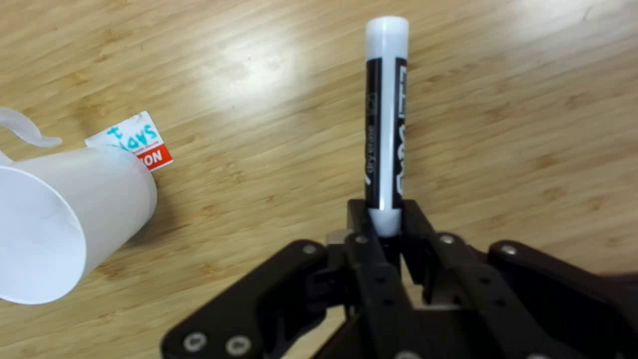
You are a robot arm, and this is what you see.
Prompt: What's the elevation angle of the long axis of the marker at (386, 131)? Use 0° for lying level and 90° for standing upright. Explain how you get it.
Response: Ends: upper (387, 16); lower (384, 237)
Axis, lower to upper (right, down, forward): [-0.01, -0.99, -0.12]
Up: [-0.06, 0.30, -0.95]
Result: 10°.

